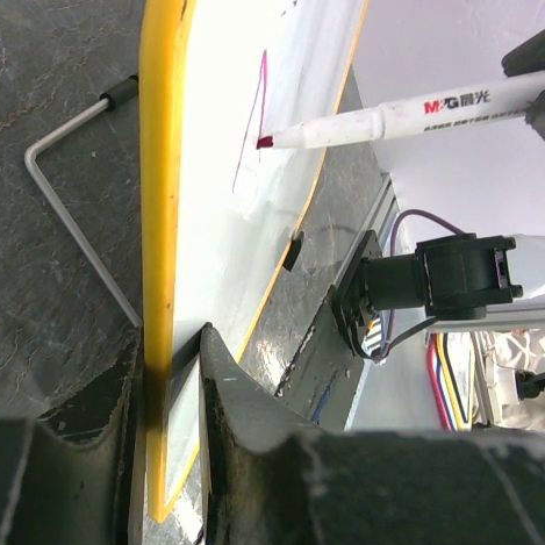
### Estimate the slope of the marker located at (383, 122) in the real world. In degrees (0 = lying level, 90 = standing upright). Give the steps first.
Ends: left (257, 145); right (544, 91)
Axis, right to left (right, down, forward): (-0.99, 0.10, 0.14)
Up: (0.88, -0.13, -0.45)
Result: 71 deg

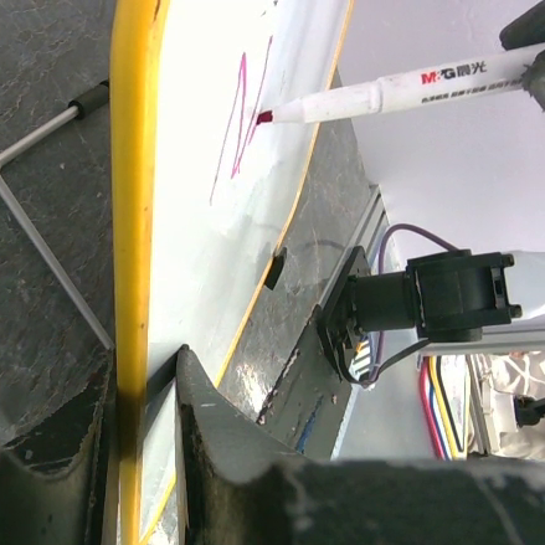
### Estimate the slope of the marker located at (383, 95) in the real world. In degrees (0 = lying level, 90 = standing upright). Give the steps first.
Ends: right (543, 64); left (257, 119)
Axis, left to right (right, down, forward): (0.97, -0.04, -0.24)
Up: (0.90, -0.15, -0.41)
Result: 78 deg

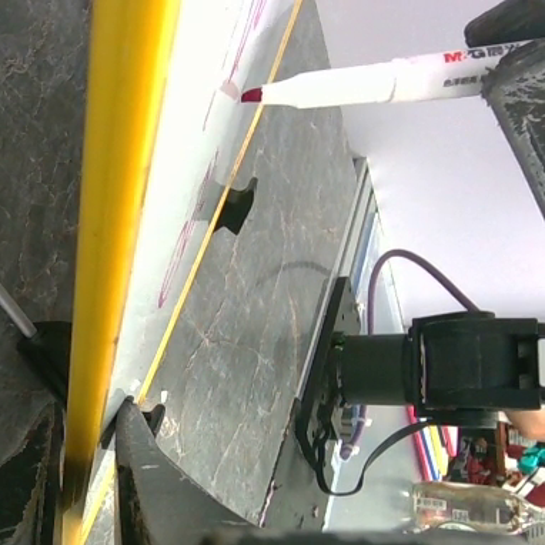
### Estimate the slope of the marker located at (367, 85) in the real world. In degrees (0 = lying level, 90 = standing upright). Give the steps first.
Ends: right (522, 67); left (240, 99)
Axis, left to right (right, down, forward): (1.00, 0.02, -0.08)
Up: (0.93, -0.10, -0.35)
Result: 73 deg

